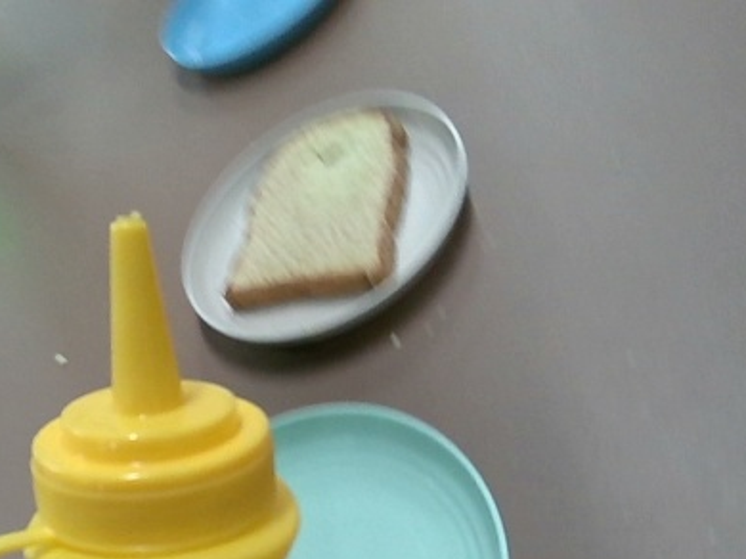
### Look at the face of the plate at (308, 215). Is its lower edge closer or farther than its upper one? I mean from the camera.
closer

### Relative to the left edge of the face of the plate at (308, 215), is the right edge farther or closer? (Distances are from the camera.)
closer

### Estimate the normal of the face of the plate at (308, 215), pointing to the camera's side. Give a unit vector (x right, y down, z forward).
(-0.39, -0.60, -0.70)

